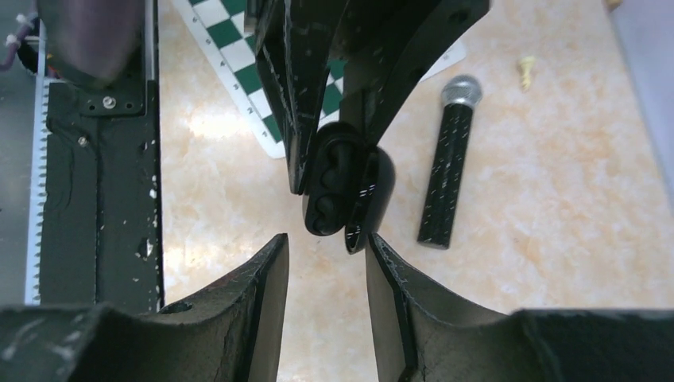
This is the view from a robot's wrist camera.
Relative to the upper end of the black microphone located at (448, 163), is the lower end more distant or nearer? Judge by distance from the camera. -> Nearer
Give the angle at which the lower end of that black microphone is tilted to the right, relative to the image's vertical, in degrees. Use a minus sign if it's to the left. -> -11
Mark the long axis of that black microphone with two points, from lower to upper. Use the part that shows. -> (432, 247) and (465, 75)
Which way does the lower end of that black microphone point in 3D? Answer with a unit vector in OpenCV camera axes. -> [-0.25, 0.95, -0.21]
